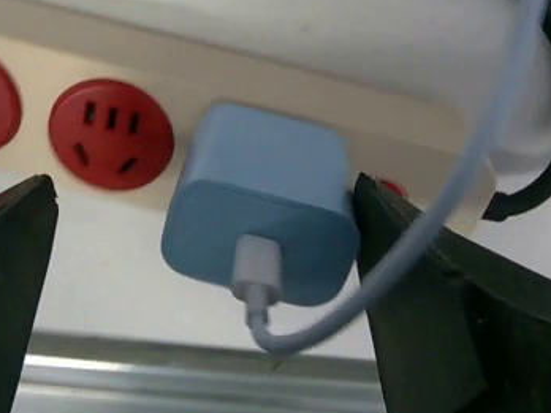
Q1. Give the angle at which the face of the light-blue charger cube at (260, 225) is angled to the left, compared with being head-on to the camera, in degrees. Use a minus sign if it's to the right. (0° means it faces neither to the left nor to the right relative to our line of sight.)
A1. 0

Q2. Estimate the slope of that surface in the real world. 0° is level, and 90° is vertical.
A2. 3 degrees

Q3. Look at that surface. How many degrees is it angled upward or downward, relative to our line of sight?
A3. 32 degrees down

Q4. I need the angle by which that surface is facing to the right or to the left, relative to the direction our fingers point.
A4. 2 degrees left

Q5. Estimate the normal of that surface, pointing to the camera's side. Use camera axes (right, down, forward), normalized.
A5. [0.03, 0.50, -0.87]

